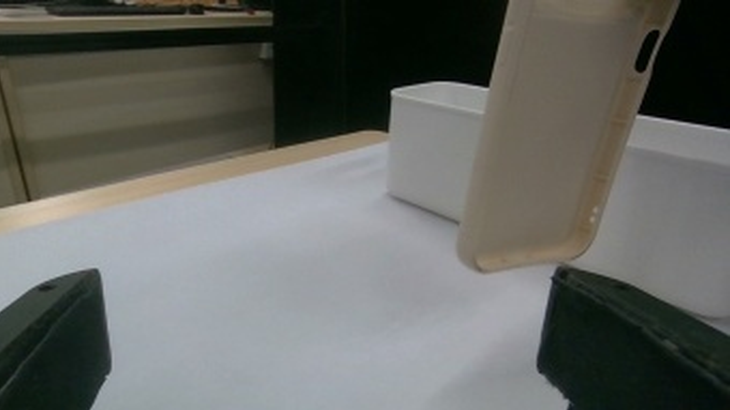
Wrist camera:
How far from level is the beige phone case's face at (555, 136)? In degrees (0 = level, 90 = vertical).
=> 82 degrees.
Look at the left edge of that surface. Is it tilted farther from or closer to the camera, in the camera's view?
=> Closer.
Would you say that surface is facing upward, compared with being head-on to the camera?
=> No.
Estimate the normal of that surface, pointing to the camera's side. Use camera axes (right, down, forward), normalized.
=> (0.50, 0.30, -0.81)
